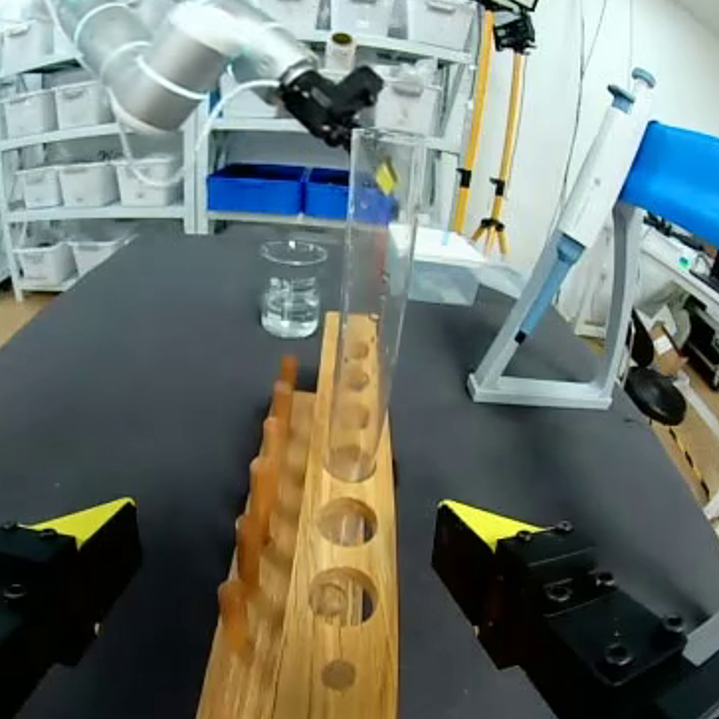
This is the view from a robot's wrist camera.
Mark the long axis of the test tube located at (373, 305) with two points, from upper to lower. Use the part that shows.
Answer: (388, 130) and (348, 481)
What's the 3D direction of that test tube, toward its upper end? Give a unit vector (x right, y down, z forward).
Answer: (0.11, -0.87, -0.47)
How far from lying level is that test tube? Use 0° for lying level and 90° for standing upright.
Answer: 85 degrees
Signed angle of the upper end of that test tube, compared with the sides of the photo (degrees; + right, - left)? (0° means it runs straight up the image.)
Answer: 6
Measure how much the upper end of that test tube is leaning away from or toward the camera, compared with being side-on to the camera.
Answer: Toward the camera by 25 degrees
